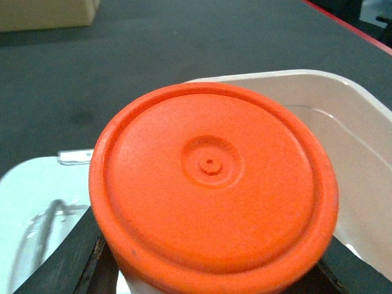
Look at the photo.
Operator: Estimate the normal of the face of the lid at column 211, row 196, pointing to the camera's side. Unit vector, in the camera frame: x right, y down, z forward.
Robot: (0.09, -0.34, -0.94)
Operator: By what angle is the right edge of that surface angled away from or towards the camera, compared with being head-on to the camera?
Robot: 8 deg away
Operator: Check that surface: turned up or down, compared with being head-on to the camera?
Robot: Up
